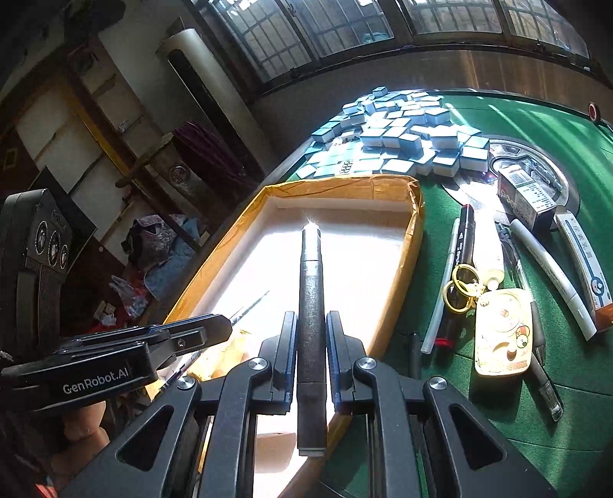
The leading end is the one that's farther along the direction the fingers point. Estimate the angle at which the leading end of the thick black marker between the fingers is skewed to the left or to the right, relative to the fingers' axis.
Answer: 0 degrees
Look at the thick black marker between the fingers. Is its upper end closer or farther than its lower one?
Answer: farther
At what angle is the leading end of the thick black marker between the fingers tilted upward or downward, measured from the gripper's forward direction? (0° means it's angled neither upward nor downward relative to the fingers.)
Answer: 32 degrees up
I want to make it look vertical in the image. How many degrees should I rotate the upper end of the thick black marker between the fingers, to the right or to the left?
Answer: 0 degrees
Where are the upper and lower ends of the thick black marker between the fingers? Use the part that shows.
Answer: (310, 222) and (312, 456)
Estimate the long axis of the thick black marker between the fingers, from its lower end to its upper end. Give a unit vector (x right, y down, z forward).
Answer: (0.01, -0.70, 0.71)
